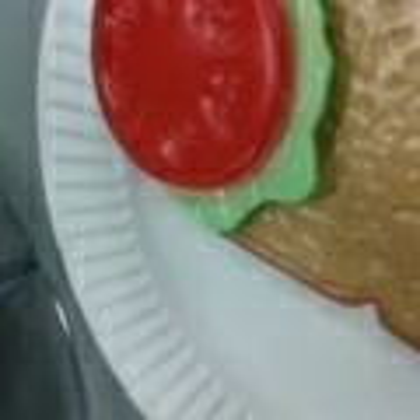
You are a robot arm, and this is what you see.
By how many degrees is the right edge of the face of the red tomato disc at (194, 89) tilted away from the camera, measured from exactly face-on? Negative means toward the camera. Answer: -42
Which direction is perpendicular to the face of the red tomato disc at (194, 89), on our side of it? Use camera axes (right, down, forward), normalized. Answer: (-0.65, 0.18, -0.74)
